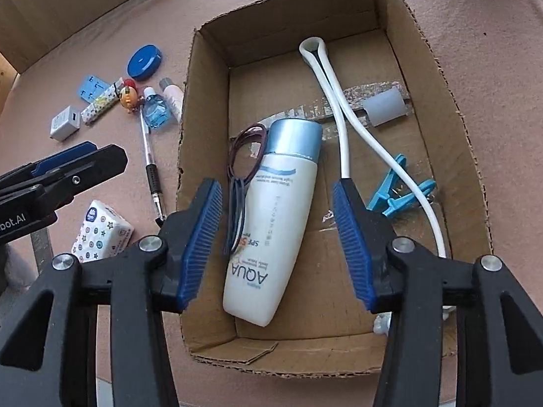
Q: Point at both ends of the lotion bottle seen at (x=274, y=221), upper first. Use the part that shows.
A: (x=300, y=118) and (x=246, y=322)
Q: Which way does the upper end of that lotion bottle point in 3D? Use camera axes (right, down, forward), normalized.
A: x=0.25, y=-0.96, z=0.14
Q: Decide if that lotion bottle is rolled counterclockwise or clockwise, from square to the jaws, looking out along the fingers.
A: clockwise
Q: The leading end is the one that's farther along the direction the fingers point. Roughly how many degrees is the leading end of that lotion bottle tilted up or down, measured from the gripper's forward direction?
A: up by 49°
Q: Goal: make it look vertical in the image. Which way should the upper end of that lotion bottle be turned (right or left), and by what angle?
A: turn it left by 15°
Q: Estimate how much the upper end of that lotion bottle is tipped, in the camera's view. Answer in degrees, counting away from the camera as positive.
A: 6
